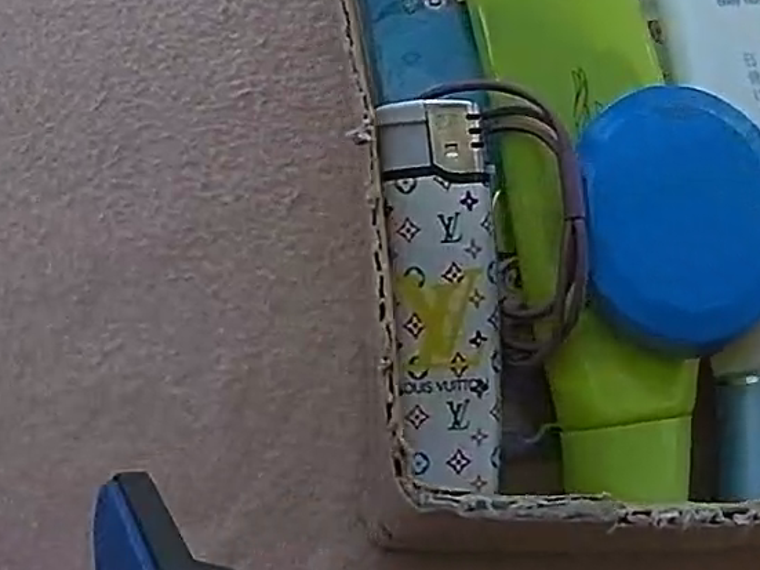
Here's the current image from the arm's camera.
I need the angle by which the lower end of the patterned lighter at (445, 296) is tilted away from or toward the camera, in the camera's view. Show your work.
Ends: lower (453, 496); upper (418, 98)
Axis, upper to lower (right, down, forward): [0.10, 0.99, -0.02]
Result: 0 degrees
